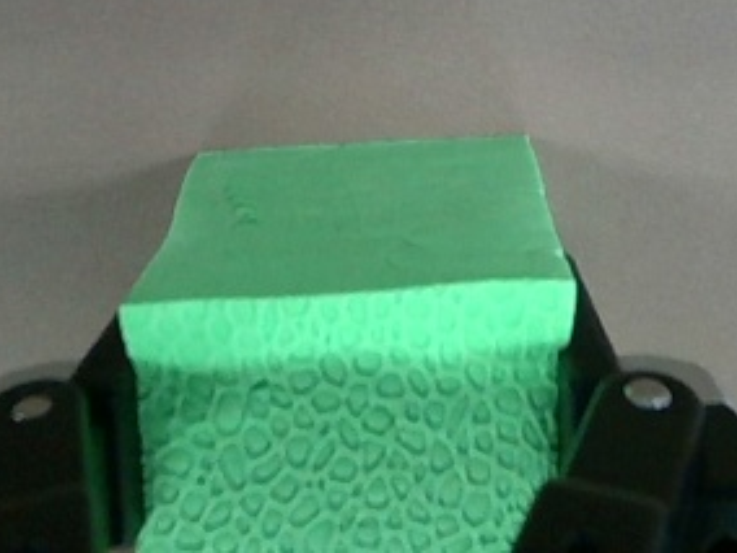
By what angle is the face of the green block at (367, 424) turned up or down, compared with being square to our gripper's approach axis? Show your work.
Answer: Normal (right, down, forward): [-0.02, 0.13, -0.99]
Fingers: [0.05, -0.43, 0.90]
Result: 18° up.
